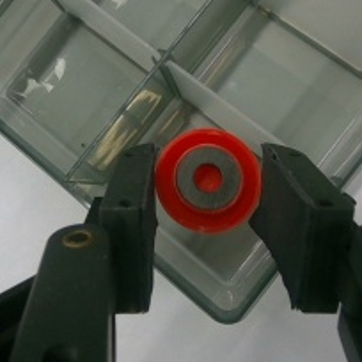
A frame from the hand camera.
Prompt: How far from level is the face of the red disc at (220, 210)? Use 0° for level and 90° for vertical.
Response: 13 degrees

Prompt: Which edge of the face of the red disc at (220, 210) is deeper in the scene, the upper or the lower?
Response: the lower edge

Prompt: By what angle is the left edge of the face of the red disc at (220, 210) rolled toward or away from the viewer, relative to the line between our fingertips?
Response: away from the viewer by 3 degrees

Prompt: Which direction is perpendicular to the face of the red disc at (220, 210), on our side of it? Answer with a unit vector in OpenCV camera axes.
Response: x=-0.05, y=0.18, z=-0.98

